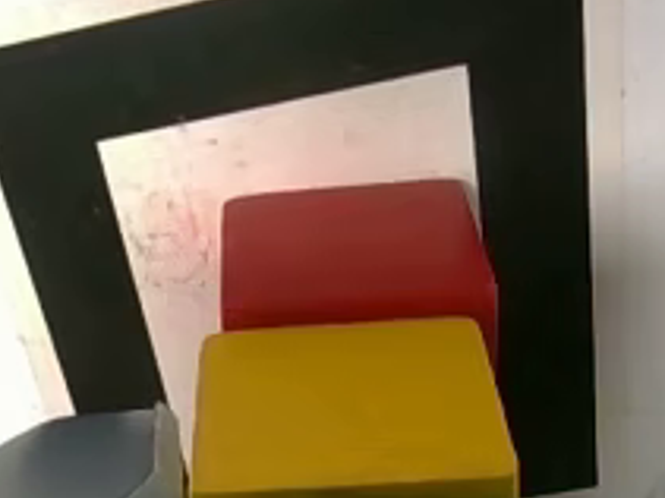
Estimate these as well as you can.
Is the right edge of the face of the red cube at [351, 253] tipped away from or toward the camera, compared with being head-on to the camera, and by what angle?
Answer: 4° toward the camera
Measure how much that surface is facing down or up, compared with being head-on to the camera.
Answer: 63° up
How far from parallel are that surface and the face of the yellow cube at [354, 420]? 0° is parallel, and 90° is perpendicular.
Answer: 2°
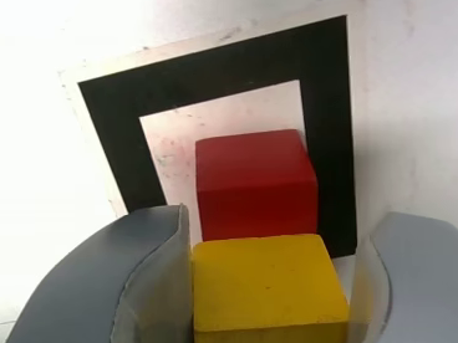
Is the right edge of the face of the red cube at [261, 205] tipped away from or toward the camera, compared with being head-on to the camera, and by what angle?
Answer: 5° away from the camera
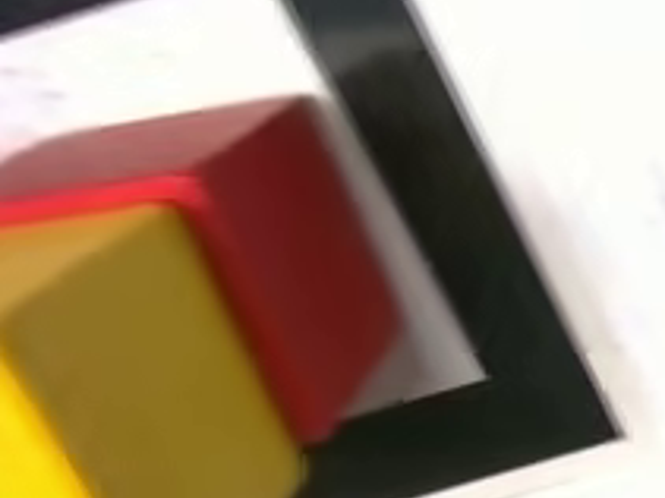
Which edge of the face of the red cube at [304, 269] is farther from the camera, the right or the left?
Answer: the right edge
